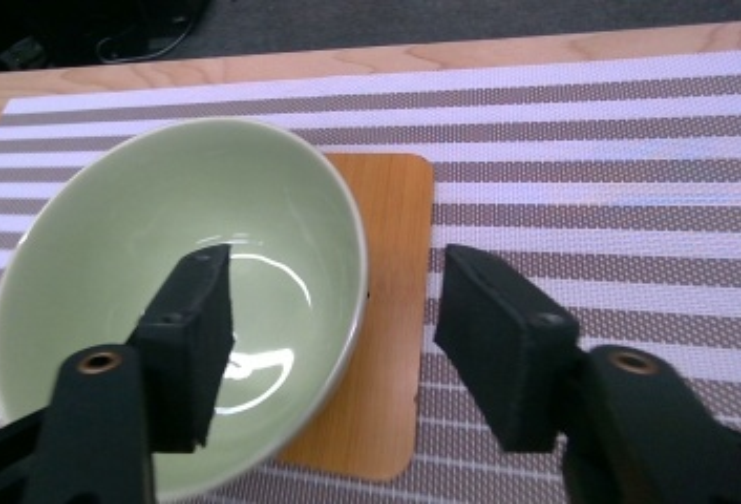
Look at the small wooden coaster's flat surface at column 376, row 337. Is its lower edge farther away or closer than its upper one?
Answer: Closer.
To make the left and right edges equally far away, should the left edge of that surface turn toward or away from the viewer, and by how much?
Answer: Turn it 4 deg toward the viewer.
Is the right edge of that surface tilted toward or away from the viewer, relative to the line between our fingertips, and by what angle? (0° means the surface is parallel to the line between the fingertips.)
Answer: 14 deg toward.
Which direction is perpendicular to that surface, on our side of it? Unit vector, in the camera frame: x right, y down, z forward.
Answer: (-0.09, -0.44, -0.89)
